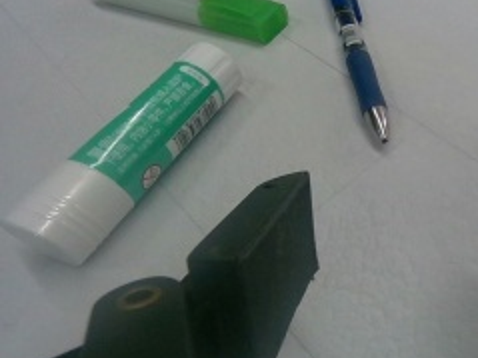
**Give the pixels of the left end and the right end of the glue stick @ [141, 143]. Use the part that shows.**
[34, 248] and [229, 55]

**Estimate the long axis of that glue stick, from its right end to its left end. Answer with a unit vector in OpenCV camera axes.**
(-0.53, 0.75, -0.40)

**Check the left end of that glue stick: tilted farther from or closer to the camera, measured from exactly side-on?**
Closer to the camera.

